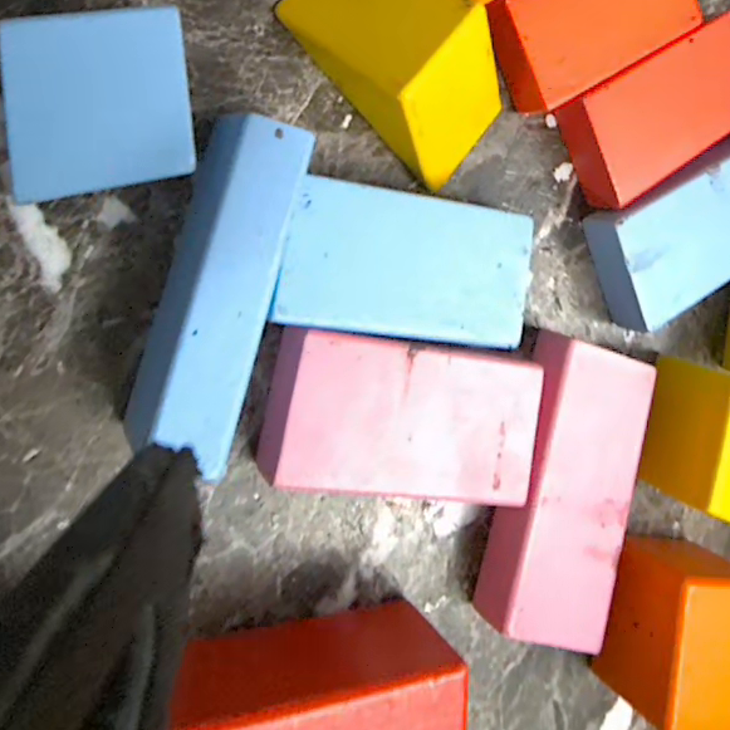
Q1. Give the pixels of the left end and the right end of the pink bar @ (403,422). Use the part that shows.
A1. (265,405) and (540,439)

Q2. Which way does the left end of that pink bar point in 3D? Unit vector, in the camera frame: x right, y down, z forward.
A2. x=-0.91, y=-0.14, z=-0.39

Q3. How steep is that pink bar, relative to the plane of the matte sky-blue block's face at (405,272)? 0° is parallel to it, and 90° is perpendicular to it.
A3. 1°

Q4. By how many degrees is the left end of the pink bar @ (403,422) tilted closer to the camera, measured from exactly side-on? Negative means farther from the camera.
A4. 26

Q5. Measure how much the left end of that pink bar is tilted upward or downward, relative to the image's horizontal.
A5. 7° up

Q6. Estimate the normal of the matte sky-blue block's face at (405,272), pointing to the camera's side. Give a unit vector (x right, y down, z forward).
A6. x=0.37, y=0.19, z=-0.91

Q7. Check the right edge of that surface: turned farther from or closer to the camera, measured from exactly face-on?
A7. farther

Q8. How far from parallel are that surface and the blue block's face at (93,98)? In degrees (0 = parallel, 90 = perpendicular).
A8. 1°

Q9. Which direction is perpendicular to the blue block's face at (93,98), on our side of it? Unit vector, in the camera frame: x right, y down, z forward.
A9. x=0.36, y=0.21, z=-0.91

